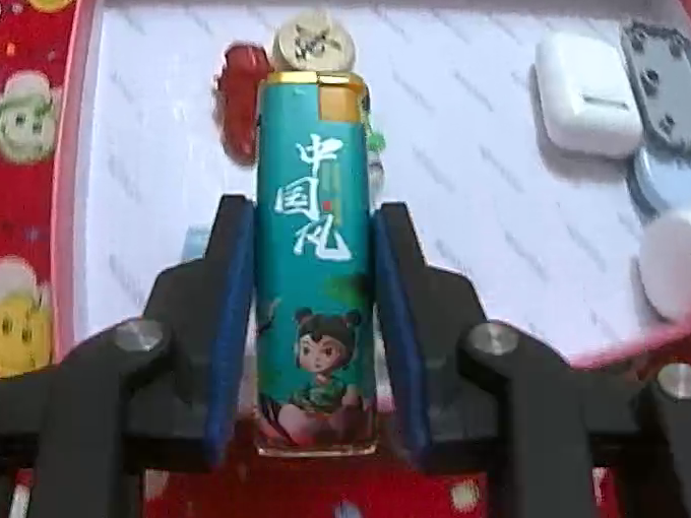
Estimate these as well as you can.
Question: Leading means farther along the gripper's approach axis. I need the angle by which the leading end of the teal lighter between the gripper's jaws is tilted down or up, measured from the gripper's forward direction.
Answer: up by 44°

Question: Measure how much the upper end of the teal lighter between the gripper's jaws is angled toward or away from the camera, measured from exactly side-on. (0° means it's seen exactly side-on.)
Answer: away by 13°

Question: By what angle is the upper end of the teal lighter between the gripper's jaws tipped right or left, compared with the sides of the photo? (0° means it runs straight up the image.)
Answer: left by 3°

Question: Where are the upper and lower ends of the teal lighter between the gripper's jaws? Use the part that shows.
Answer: (302, 71) and (320, 455)

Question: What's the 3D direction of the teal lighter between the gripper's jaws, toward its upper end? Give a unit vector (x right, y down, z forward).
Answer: [-0.06, -0.98, 0.21]

